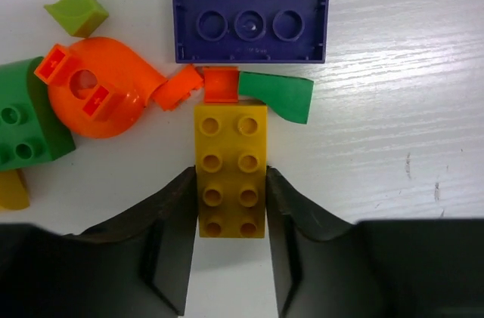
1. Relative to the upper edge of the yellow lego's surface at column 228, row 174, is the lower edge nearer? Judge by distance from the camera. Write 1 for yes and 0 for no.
0
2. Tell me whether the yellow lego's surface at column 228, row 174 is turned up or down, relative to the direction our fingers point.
Up
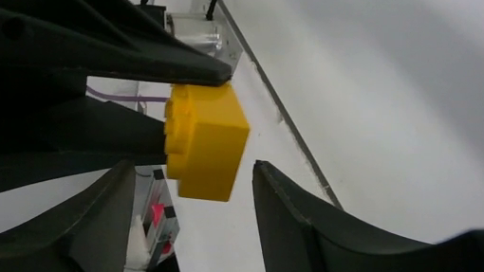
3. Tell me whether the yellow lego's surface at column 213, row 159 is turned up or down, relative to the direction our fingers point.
Up
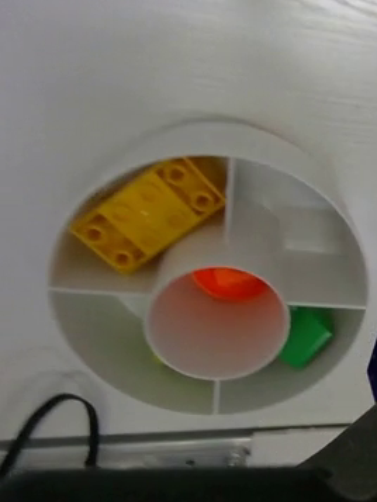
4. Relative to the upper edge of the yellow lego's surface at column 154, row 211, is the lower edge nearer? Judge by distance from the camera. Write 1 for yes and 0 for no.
0
